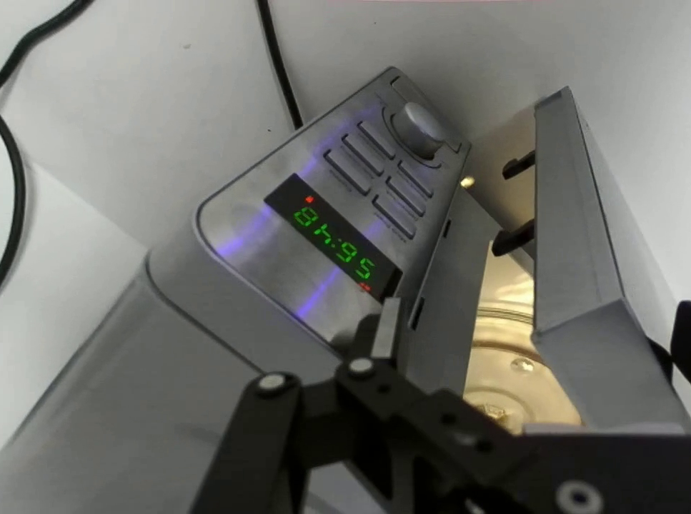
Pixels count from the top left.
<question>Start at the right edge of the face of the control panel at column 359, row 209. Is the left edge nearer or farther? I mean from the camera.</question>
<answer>nearer</answer>
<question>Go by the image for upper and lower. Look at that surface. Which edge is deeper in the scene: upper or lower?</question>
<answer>upper</answer>
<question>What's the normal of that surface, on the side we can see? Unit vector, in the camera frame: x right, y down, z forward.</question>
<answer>(0.60, -0.54, -0.60)</answer>
